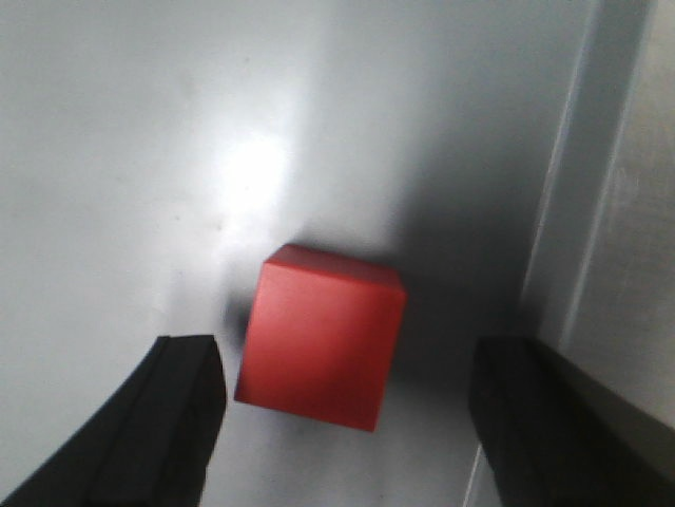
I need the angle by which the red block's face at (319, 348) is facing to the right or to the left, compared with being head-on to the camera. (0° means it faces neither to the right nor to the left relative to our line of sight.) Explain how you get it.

Normal (right, down, forward): [-0.03, 0.03, -1.00]
Result: 4 deg to the left

